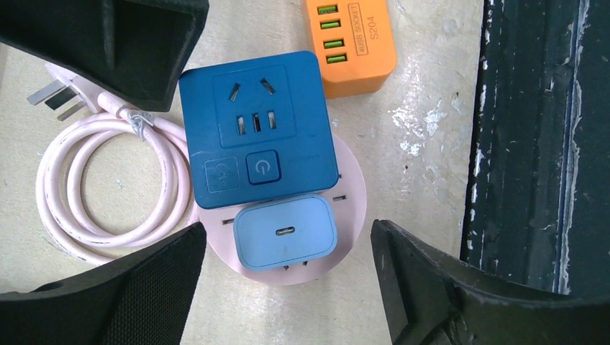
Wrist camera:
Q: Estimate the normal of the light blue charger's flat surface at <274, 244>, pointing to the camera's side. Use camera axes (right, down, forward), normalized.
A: x=0.04, y=-0.13, z=-0.99
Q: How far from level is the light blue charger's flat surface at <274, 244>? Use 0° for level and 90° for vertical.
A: 4 degrees
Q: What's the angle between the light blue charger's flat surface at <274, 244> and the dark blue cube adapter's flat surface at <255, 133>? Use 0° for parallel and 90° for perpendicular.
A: 4 degrees
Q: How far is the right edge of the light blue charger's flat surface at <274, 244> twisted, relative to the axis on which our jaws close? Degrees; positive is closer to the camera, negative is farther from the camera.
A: -2
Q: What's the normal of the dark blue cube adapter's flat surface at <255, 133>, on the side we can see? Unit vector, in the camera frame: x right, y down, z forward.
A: x=0.02, y=-0.06, z=-1.00
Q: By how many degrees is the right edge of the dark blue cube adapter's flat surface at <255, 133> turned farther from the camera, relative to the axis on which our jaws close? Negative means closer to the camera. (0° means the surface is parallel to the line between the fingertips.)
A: 1
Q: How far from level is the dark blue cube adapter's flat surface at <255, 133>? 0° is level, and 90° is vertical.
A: 1 degree
